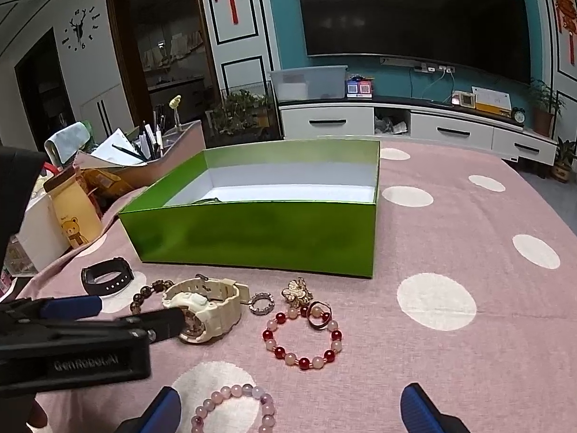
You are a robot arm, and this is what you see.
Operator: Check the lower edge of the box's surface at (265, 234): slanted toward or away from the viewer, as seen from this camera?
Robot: Away.
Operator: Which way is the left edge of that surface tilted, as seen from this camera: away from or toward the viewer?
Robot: Away.
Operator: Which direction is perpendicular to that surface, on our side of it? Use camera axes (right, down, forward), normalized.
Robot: (-0.27, 0.50, -0.82)
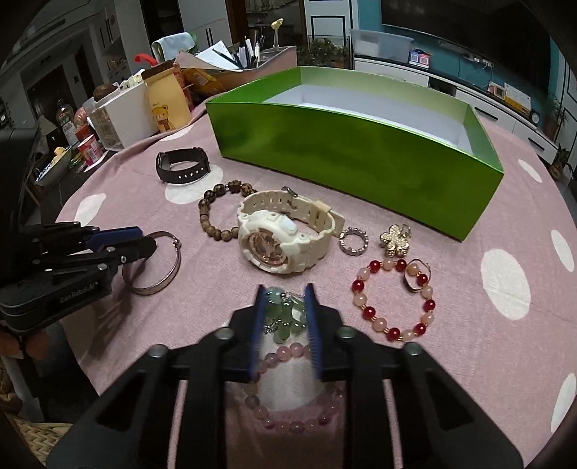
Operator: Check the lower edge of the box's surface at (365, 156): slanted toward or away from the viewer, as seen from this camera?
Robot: Away.
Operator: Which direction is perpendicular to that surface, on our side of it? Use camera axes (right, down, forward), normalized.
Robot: (-0.53, 0.70, -0.48)
